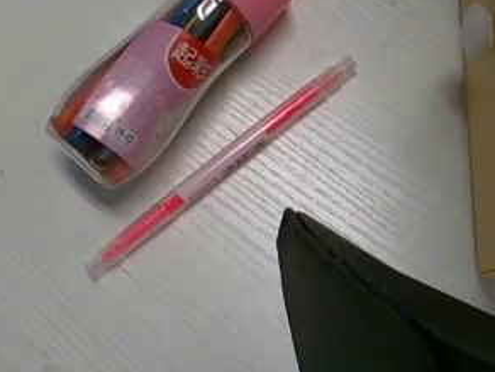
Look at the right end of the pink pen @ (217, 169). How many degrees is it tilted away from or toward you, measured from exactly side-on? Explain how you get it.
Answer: Ends: right (352, 60); left (87, 273)
Axis, left to right (right, down, forward): x=0.77, y=-0.63, z=0.14
Result: 7° away
